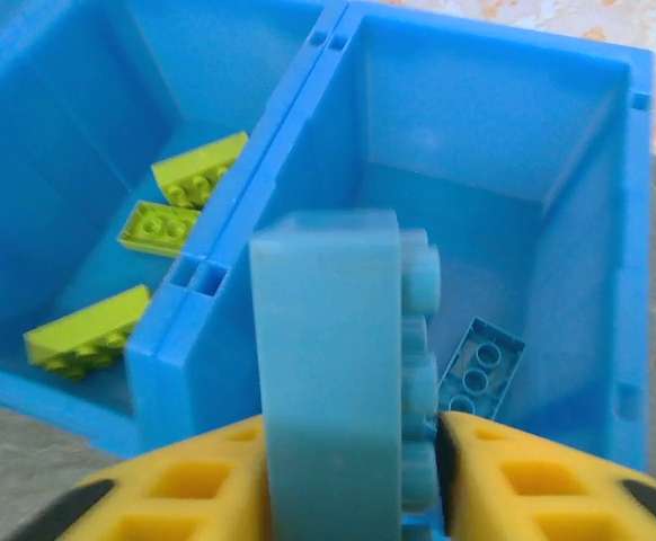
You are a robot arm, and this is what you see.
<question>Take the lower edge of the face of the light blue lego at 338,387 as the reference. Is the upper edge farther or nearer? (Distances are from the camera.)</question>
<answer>nearer</answer>
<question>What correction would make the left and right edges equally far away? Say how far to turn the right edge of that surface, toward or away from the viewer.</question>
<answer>turn it 2 degrees away from the viewer</answer>
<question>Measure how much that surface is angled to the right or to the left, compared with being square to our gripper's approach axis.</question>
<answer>2 degrees to the right</answer>
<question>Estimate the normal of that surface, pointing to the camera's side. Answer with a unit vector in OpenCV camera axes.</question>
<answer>(-0.05, 0.24, -0.97)</answer>
